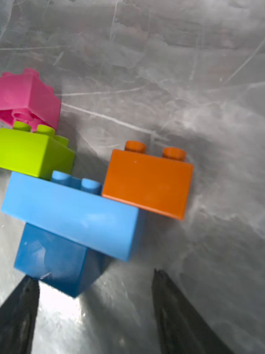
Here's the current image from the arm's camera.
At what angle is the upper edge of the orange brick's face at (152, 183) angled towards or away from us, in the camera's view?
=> 8 deg away.
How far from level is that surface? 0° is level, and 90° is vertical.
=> 5 deg.
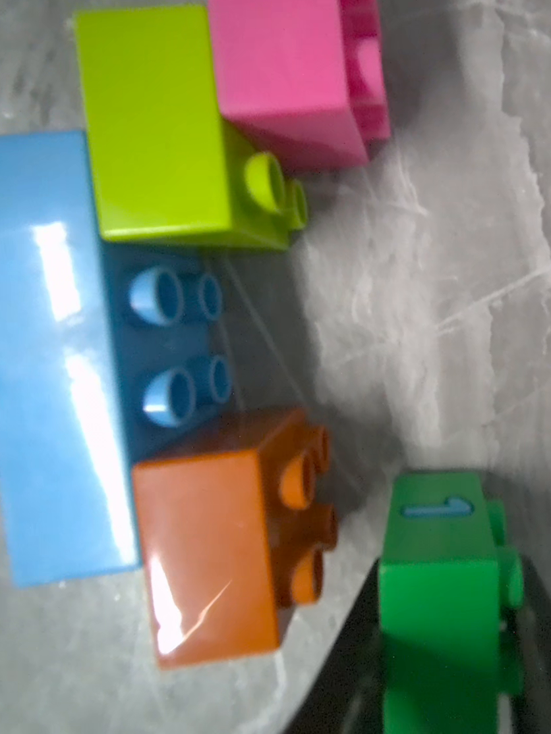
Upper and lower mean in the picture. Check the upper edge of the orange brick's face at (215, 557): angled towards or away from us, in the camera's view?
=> Towards.
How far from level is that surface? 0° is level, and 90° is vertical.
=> 1 deg.
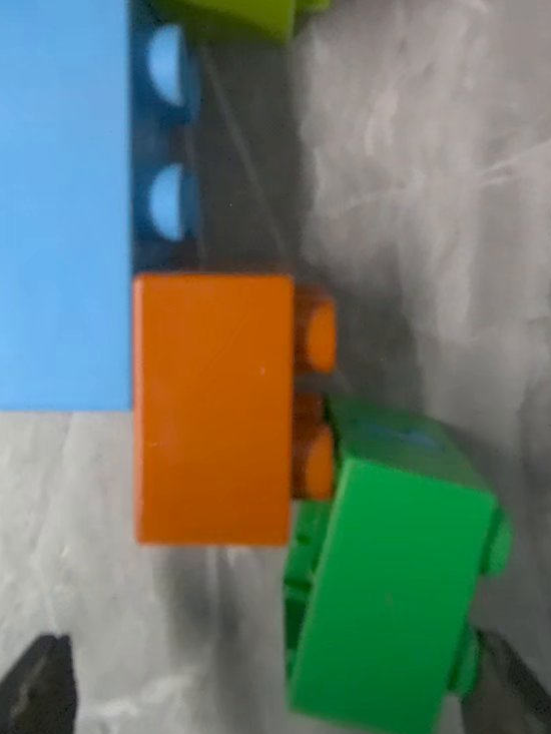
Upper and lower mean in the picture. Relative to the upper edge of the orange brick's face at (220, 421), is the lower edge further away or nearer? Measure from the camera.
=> Further away.
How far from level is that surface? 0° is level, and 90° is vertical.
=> 1 deg.
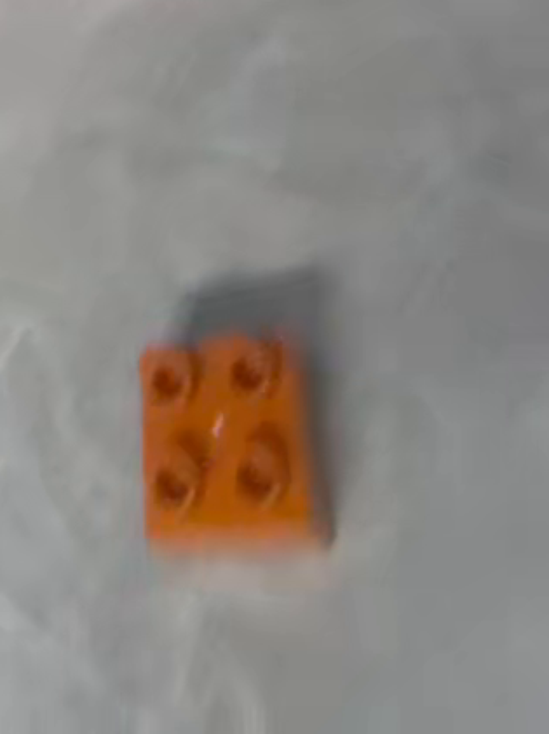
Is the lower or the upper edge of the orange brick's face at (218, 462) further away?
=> Upper.
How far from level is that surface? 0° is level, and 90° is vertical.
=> 1 deg.
